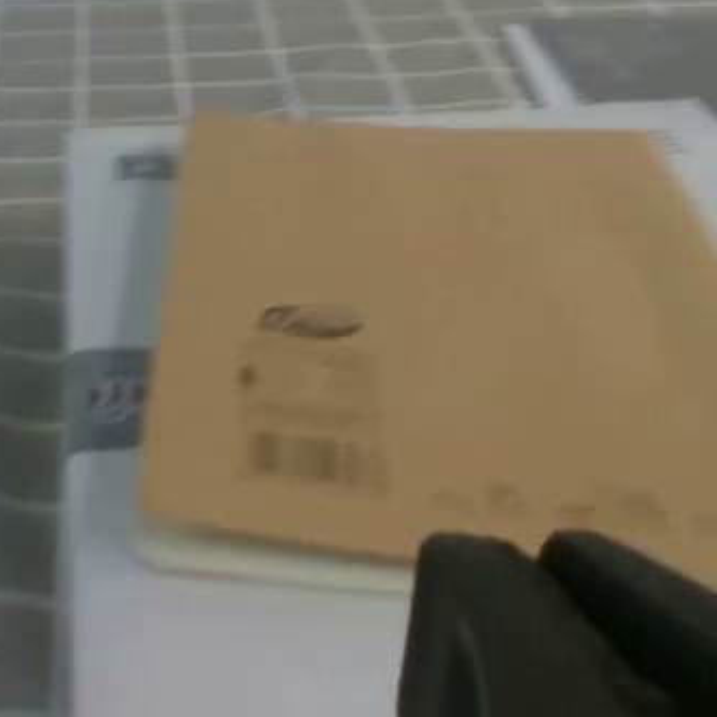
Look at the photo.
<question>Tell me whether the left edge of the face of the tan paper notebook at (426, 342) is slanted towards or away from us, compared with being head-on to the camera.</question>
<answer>Towards.</answer>
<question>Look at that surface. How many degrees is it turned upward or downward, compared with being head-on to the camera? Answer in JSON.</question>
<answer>{"direction": "up", "degrees": 58}</answer>
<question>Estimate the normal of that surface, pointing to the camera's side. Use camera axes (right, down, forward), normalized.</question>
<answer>[0.12, -0.83, -0.54]</answer>
